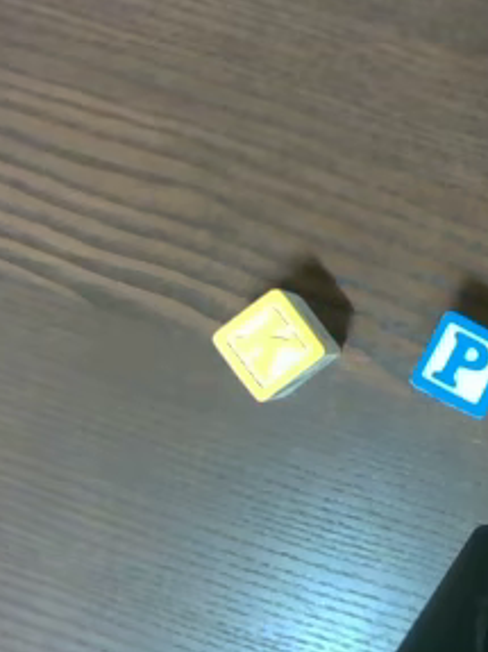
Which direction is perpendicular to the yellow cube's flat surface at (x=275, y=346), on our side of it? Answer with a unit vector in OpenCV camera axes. x=-0.30, y=-0.04, z=-0.95
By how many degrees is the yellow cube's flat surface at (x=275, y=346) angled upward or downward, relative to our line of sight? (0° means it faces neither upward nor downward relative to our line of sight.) 1° up
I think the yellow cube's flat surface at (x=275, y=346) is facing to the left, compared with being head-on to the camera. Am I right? yes
